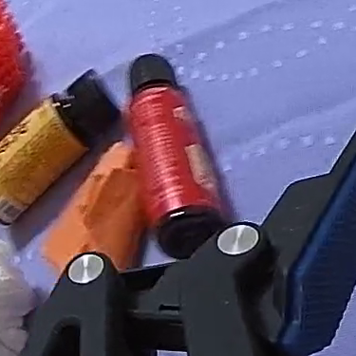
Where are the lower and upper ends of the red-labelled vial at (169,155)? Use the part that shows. (198,254) and (148,54)
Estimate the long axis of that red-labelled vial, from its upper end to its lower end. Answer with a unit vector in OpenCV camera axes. x=0.19, y=0.76, z=-0.62
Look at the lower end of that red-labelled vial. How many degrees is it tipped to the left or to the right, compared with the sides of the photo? Right by 14 deg
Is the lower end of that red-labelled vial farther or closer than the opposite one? Closer
